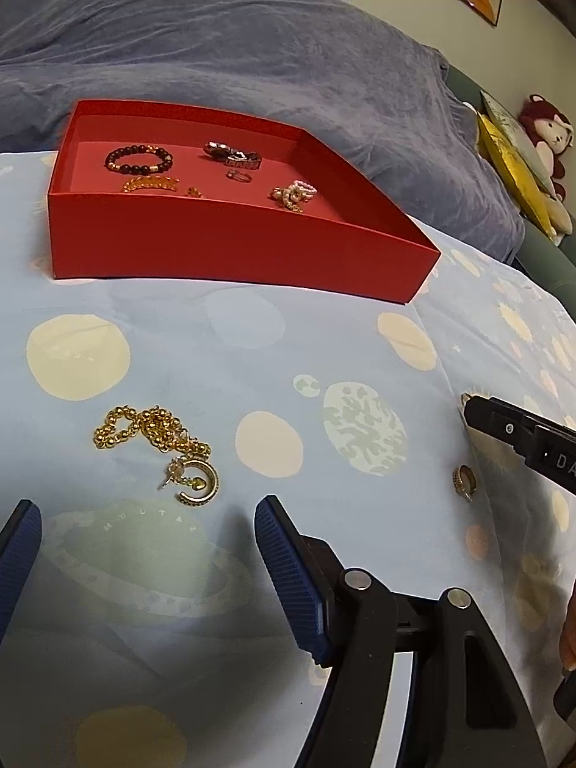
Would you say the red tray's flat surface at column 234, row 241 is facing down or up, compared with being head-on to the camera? Down
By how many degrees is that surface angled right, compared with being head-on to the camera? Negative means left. 18
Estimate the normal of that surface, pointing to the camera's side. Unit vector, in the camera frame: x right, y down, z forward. [0.28, 0.82, -0.49]
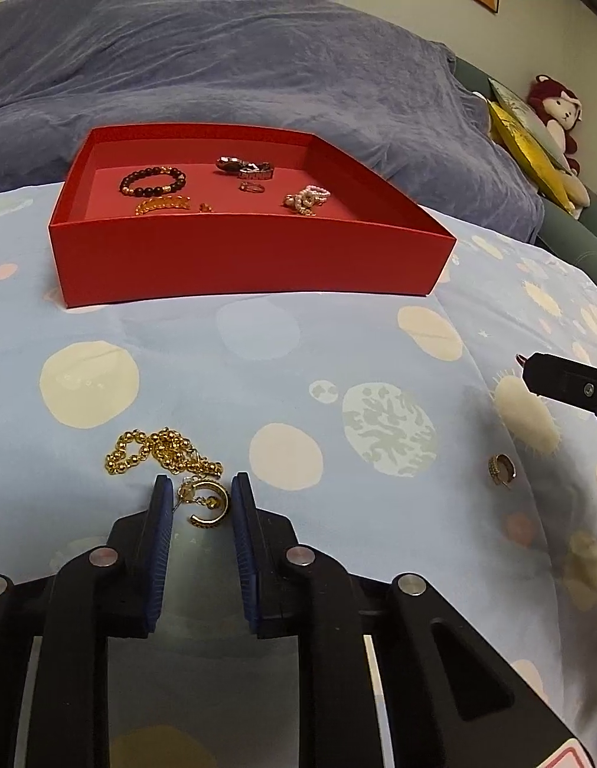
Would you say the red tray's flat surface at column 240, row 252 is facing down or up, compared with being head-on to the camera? Down
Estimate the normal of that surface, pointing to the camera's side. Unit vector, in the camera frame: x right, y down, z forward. [0.32, 0.79, -0.53]
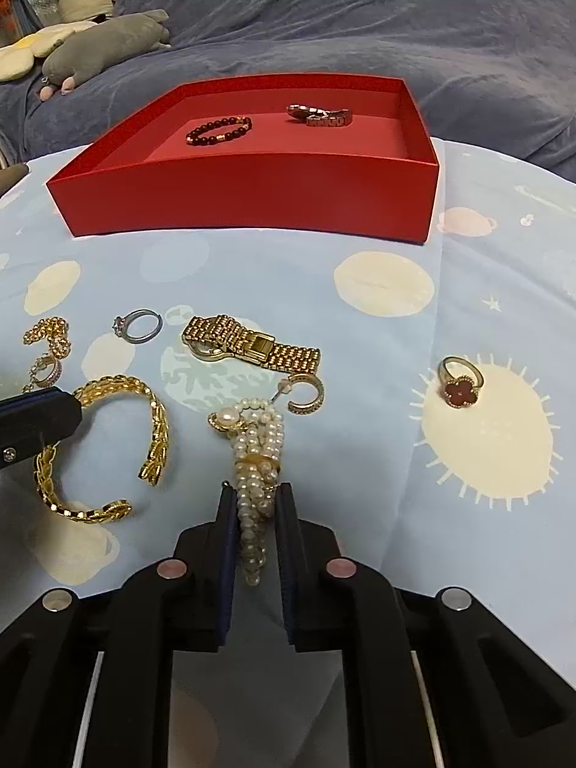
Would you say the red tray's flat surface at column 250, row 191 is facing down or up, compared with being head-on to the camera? Down
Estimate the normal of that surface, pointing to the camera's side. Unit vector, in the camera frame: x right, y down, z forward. [-0.19, 0.85, -0.50]
